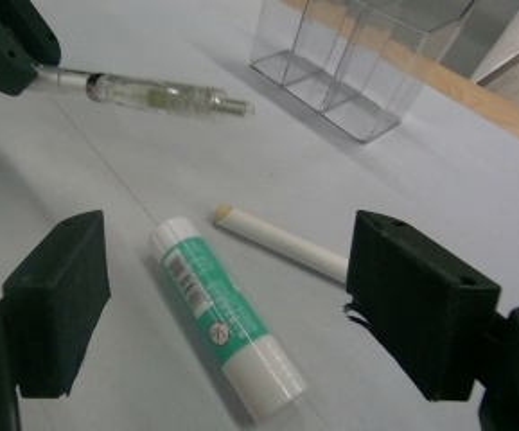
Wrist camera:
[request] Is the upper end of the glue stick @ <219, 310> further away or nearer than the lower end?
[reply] Further away.
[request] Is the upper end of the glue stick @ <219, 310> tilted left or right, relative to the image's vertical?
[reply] Left.
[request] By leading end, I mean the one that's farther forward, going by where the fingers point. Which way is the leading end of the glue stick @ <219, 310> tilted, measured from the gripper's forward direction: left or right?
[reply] Left.
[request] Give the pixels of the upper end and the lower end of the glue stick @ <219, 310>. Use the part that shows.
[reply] <163, 223> and <283, 407>
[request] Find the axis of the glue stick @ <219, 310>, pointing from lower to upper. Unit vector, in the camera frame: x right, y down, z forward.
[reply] [-0.58, -0.71, 0.41]
